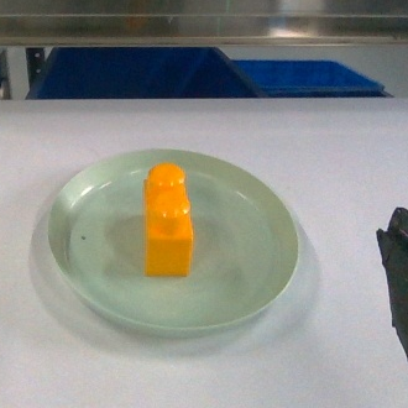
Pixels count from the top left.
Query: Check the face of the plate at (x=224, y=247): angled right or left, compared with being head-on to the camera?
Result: Right
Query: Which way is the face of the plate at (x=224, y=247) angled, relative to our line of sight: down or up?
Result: Up
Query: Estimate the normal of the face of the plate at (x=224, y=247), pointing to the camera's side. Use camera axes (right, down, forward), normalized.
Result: [0.11, -0.74, -0.66]
